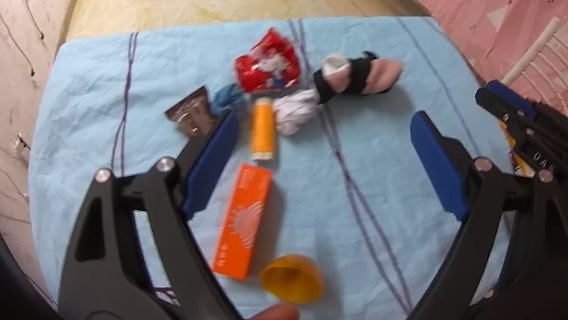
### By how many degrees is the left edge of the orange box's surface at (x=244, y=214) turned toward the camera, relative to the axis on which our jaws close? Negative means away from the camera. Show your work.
Normal (right, down, forward): x=0.10, y=-0.29, z=-0.95
Line between the fingertips: x=0.99, y=0.04, z=-0.14
Result: 13

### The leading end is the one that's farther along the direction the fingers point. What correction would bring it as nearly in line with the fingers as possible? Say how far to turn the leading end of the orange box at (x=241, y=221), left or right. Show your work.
Ends: upper (x=258, y=166); lower (x=226, y=275)
Axis, lower to upper (right, down, forward): x=0.26, y=-0.92, z=0.30
Fingers: x=0.13, y=-0.65, z=0.75
Result: Turn it left by 12 degrees

